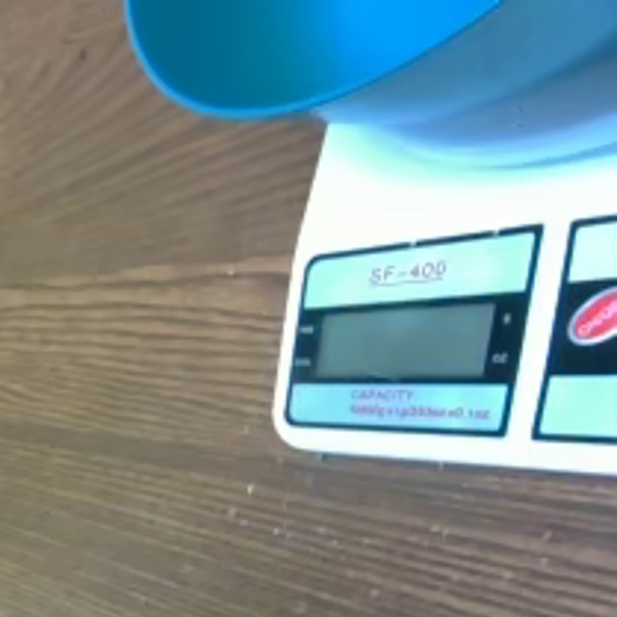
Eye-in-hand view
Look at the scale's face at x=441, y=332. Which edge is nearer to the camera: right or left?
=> right
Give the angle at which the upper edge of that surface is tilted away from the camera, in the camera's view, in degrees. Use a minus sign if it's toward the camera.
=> 10
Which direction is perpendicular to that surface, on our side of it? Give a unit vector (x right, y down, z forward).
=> x=-0.64, y=-0.15, z=-0.75
